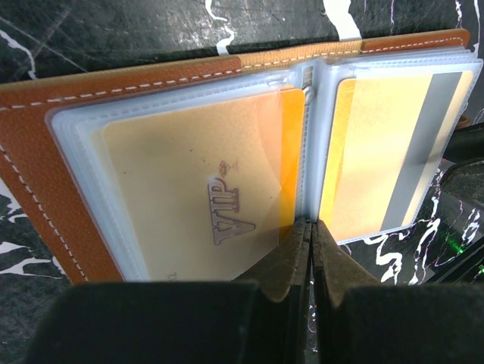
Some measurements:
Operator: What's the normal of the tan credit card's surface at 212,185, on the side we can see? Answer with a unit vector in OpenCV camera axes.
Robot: [0.39, 0.54, -0.74]
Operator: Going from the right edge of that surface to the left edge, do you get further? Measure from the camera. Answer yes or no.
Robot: No.
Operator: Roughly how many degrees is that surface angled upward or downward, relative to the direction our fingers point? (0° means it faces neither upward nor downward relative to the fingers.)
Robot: 10 degrees up.
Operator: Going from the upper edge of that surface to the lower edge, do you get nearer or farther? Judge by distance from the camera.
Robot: Farther.
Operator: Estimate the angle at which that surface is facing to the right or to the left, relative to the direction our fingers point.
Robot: 33 degrees right.
